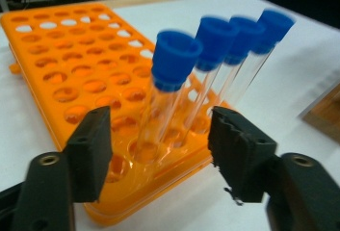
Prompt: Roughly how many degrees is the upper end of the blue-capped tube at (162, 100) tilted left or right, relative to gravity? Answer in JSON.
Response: {"direction": "right", "degrees": 1}

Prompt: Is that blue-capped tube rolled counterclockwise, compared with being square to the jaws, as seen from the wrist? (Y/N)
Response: N

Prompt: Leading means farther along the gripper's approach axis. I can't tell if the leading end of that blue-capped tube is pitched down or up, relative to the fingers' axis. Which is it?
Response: down

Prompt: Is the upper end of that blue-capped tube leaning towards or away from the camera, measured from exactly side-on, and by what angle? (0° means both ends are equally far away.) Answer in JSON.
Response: {"direction": "towards", "degrees": 51}

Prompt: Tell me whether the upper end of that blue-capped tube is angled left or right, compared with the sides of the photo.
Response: right

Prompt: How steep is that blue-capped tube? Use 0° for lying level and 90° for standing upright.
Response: 86°

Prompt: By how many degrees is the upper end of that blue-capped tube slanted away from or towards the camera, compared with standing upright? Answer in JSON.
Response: {"direction": "towards", "degrees": 4}

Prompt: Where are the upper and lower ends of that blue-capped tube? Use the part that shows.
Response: (182, 32) and (144, 163)

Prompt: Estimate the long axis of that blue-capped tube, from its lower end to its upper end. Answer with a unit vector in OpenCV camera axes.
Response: (0.22, -0.62, -0.75)

